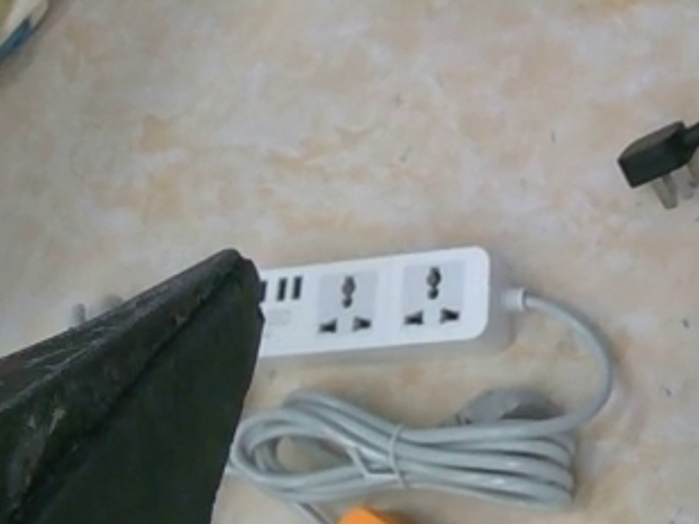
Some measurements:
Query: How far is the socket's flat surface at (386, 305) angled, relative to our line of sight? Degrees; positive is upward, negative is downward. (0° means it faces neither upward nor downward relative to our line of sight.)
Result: 17
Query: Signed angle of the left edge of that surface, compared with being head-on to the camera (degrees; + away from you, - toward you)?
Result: 29
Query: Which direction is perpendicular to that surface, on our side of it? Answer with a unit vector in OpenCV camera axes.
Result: (-0.50, -0.30, -0.82)
